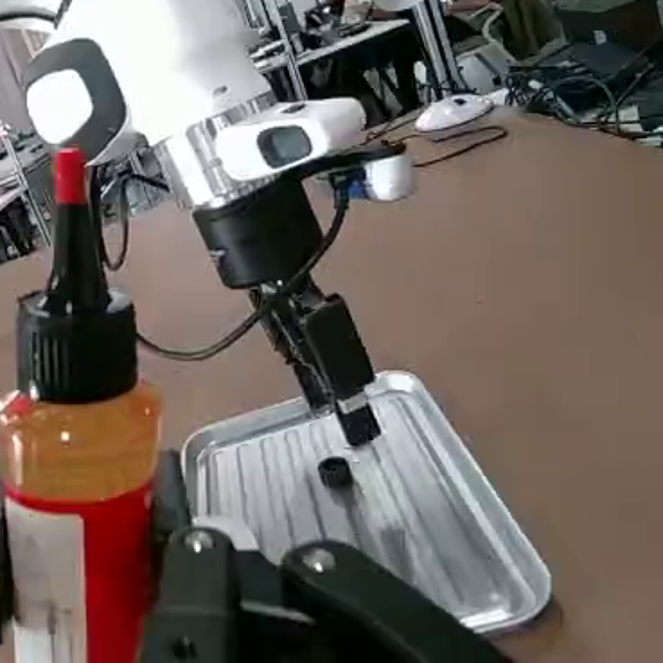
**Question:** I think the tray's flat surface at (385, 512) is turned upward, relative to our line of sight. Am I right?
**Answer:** yes

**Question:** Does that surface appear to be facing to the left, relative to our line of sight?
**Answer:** yes

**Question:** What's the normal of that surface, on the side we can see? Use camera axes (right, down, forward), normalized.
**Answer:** x=-0.29, y=-0.86, z=-0.42

